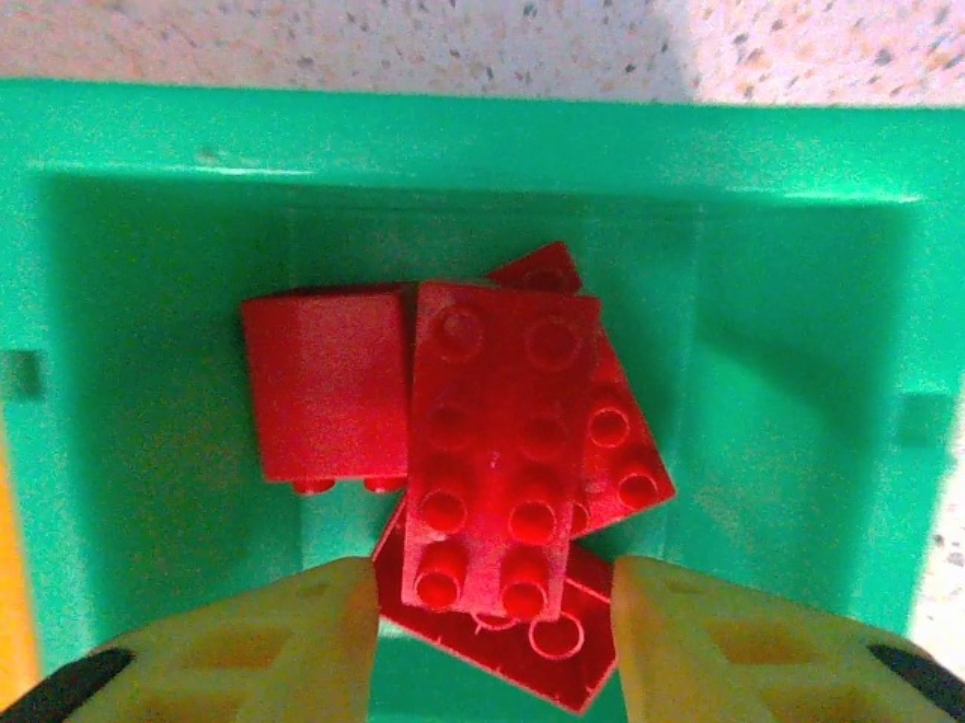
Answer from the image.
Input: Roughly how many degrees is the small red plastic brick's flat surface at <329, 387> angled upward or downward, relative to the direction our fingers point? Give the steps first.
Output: Normal (right, down, forward): (-0.05, 0.18, -0.98)
Fingers: (0.01, -0.43, 0.90)
Result: upward by 15 deg
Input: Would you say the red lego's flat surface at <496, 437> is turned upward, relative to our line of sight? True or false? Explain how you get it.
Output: Normal (right, down, forward): (-0.06, 0.19, -0.98)
Result: false
